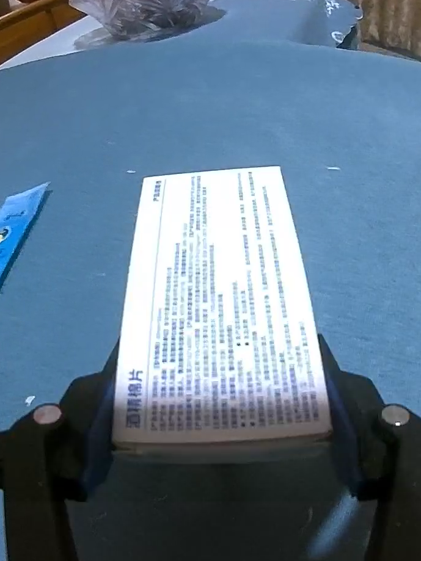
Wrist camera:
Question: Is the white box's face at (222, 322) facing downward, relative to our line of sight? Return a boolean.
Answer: false

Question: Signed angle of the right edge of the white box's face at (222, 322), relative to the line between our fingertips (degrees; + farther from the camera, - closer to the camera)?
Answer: -4

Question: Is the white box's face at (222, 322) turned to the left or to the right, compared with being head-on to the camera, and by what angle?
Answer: left by 4°

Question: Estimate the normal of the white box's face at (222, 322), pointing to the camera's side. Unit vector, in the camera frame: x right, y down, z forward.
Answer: [-0.09, -0.57, -0.81]

